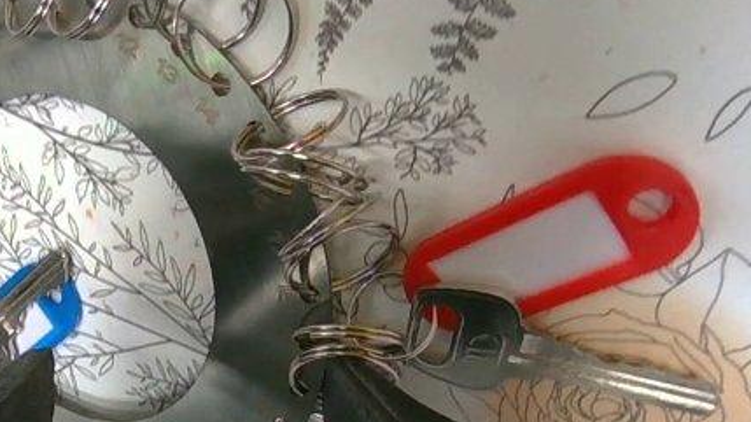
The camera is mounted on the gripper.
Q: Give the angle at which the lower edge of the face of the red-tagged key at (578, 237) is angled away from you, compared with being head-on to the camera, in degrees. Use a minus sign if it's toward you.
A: 21
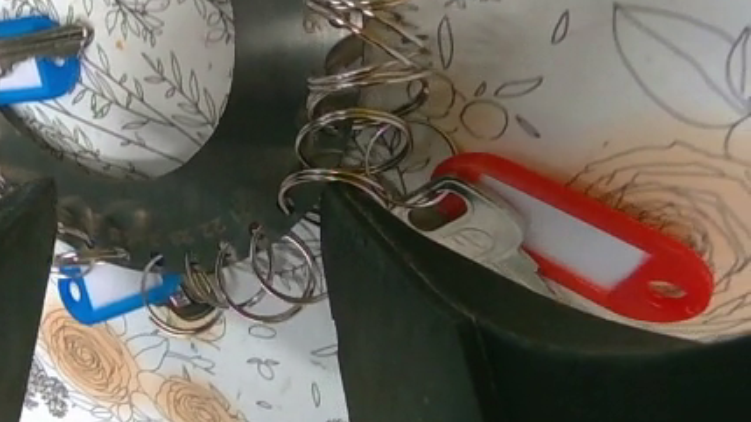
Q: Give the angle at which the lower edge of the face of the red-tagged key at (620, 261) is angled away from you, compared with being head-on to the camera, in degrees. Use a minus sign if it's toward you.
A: 34
